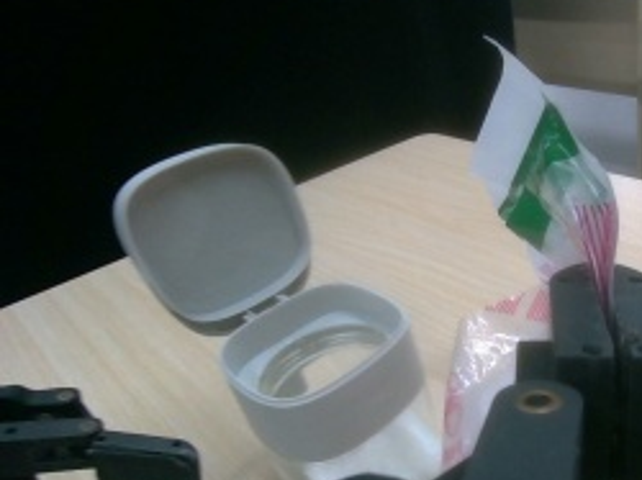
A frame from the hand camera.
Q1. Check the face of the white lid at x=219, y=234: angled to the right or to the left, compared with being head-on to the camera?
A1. right

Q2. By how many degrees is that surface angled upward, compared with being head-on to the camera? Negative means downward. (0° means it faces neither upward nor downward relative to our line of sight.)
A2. -15

